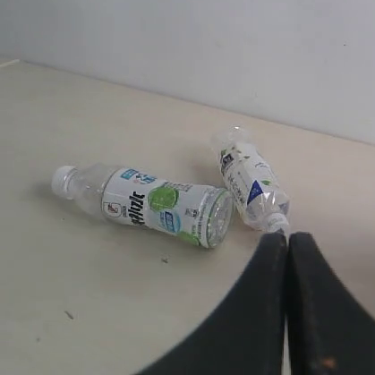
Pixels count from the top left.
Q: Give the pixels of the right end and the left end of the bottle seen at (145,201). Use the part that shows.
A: (228,225) and (53,175)
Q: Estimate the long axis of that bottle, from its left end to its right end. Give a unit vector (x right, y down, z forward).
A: [0.85, 0.24, -0.46]
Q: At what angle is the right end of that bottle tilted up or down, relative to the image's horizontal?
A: 16 deg down.
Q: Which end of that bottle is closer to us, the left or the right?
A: The right end.
